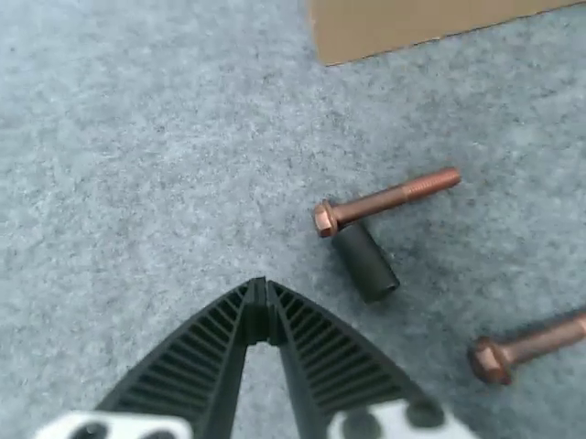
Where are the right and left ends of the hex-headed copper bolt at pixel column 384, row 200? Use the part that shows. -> column 459, row 174 and column 314, row 224
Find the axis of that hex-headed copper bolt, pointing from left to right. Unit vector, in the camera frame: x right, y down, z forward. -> x=0.95, y=-0.32, z=0.04
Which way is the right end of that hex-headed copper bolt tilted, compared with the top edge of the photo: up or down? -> Up.
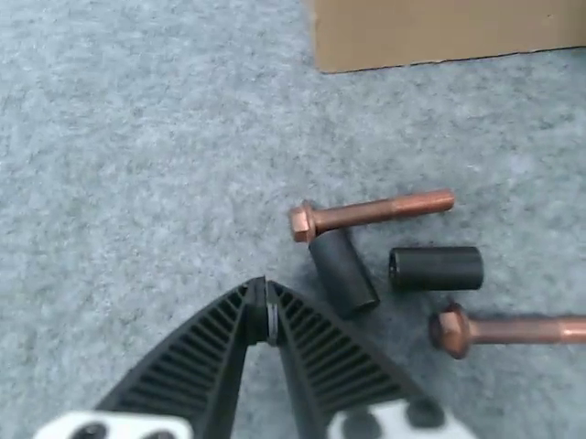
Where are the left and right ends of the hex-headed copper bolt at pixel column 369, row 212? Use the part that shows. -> column 290, row 225 and column 454, row 198
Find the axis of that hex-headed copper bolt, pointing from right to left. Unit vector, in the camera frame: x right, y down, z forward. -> x=-0.98, y=0.16, z=-0.13
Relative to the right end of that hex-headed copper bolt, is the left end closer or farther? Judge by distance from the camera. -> Closer.
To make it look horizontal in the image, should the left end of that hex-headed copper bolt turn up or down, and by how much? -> Turn it 9 degrees up.
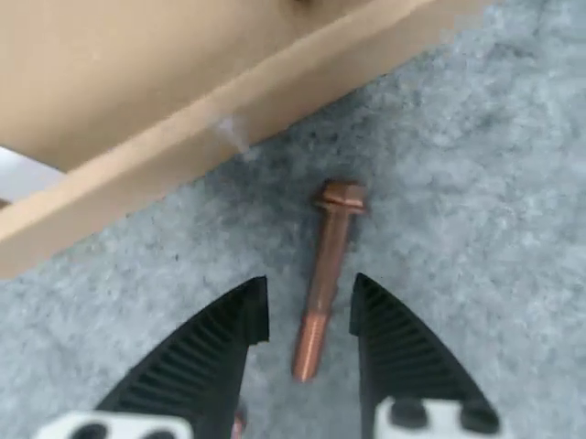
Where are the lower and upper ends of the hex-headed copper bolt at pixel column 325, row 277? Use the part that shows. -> column 303, row 382 and column 345, row 180
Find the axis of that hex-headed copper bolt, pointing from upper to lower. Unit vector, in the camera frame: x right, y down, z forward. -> x=-0.18, y=0.97, z=0.17
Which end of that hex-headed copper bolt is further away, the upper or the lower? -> The lower end.
